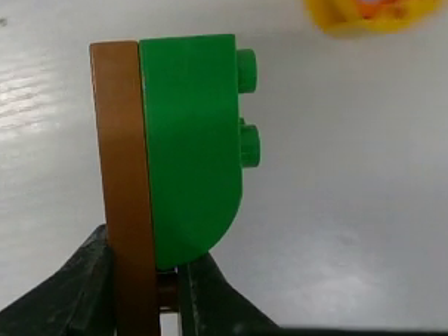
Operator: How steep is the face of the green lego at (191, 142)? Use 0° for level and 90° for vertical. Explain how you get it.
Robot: Normal (right, down, forward): (0.16, 0.20, -0.97)
Up: (0.22, 0.13, -0.97)
Result: 5°
